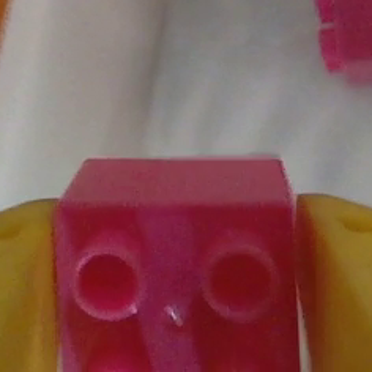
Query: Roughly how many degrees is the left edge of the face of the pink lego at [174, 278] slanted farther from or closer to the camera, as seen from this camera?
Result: farther by 7°
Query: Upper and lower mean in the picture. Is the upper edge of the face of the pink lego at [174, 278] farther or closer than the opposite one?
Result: closer
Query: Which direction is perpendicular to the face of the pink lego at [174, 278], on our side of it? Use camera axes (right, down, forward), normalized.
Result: x=-0.09, y=0.27, z=-0.96
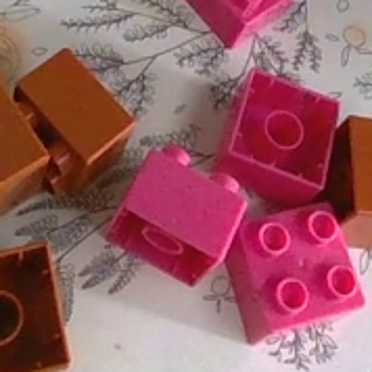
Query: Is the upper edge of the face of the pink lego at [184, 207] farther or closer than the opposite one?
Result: farther
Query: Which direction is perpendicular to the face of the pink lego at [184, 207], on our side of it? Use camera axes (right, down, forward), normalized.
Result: x=0.22, y=-0.31, z=-0.92
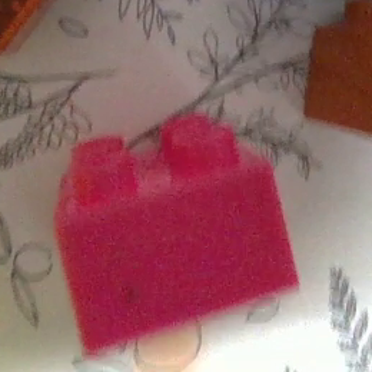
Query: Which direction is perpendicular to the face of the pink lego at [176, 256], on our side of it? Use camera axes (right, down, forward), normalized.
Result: x=0.14, y=0.20, z=-0.97
